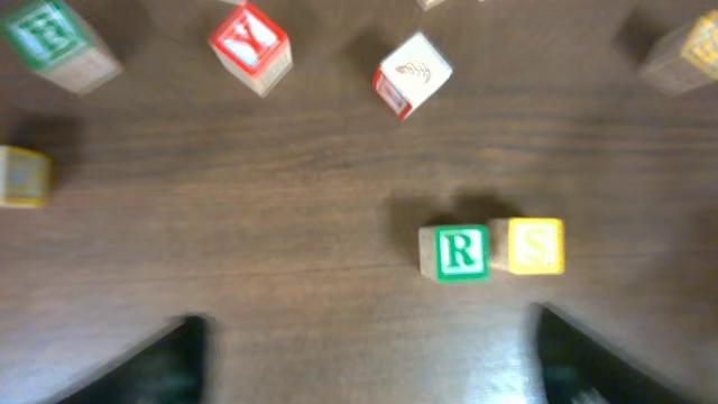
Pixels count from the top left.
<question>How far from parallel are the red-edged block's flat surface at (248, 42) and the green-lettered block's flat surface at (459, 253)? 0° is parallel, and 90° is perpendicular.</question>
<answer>3°</answer>
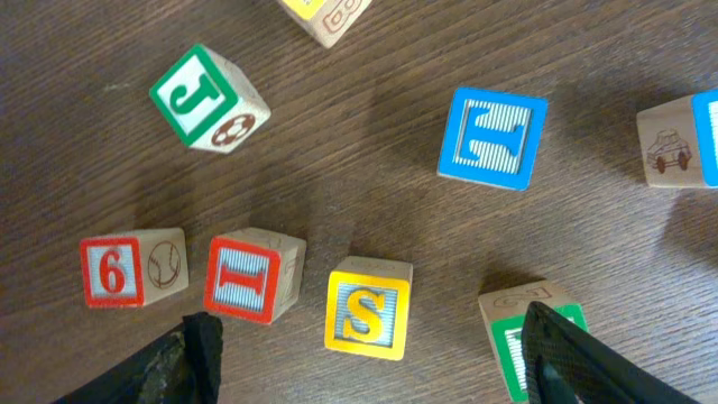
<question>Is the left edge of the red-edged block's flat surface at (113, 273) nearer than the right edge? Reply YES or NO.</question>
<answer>NO</answer>
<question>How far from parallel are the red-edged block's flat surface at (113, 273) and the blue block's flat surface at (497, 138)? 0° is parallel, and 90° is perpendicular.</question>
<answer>2°</answer>
